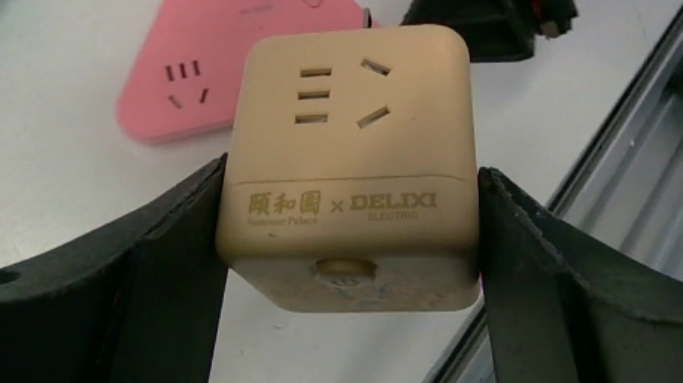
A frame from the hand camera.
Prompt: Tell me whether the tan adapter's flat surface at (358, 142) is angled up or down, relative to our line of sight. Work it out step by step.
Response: Normal (right, down, forward): [-0.19, -0.42, -0.89]
Result: Up

